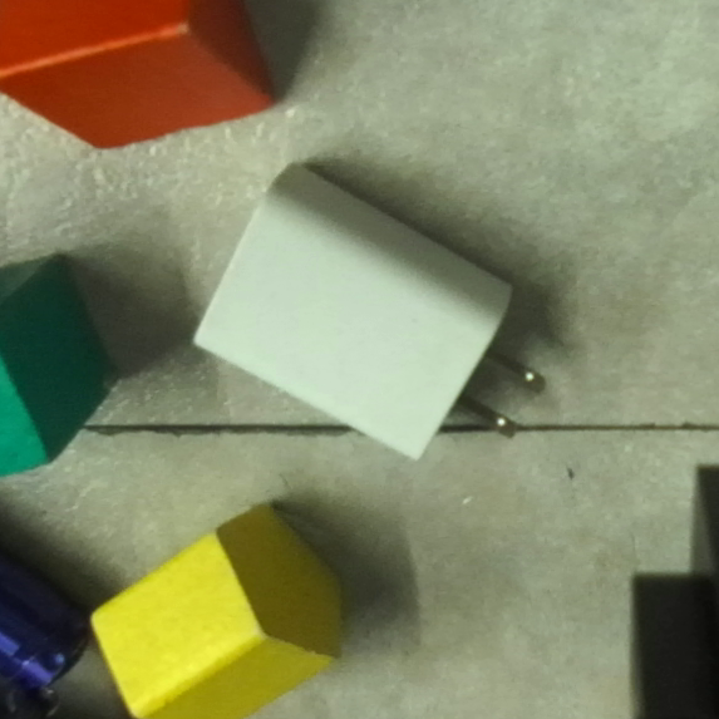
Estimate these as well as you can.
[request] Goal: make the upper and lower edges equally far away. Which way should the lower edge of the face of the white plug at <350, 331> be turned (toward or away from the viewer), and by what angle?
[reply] turn it toward the viewer by 21°
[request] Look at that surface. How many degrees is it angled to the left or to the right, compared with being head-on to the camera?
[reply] left by 12°
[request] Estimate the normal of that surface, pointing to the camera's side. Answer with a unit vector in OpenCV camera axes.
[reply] x=-0.19, y=0.38, z=-0.91
